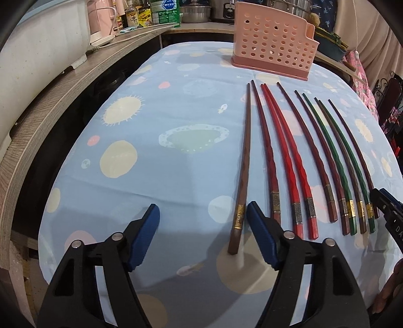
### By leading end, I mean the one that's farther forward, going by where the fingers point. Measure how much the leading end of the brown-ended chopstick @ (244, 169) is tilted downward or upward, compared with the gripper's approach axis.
43 degrees upward

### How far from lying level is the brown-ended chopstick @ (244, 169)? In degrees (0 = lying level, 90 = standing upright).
0 degrees

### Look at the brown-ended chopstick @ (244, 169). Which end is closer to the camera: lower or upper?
the lower end

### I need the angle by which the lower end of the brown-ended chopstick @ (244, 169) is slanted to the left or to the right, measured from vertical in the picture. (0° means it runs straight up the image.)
5 degrees to the left

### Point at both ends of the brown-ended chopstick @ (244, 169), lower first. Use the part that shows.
(232, 254) and (248, 83)

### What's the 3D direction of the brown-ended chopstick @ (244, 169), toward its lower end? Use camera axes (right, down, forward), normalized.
(-0.23, 0.83, -0.51)

